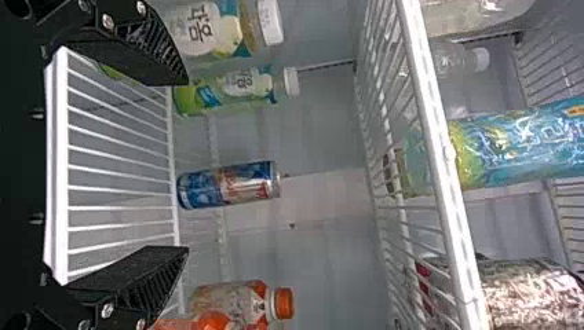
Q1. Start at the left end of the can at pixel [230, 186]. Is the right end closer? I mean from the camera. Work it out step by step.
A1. Ends: right [279, 176]; left [177, 196]
Axis, left to right (right, down, forward): [0.97, -0.19, -0.14]
Result: Yes.

